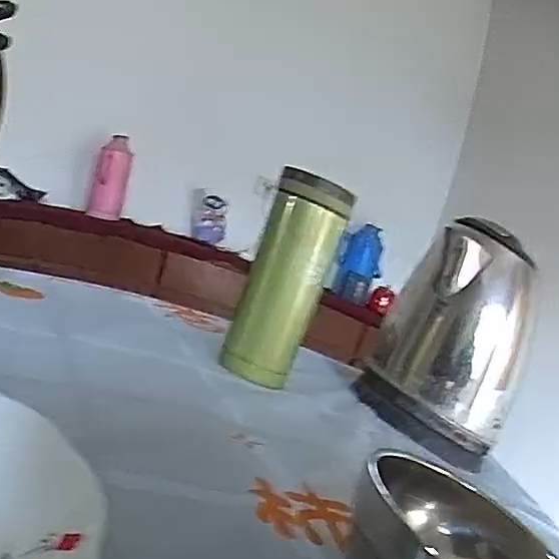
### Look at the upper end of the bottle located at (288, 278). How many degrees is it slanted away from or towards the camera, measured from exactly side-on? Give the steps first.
Ends: upper (320, 176); lower (252, 381)
Axis, lower to upper (right, down, forward): [0.35, -0.94, -0.02]
Result: 1° towards

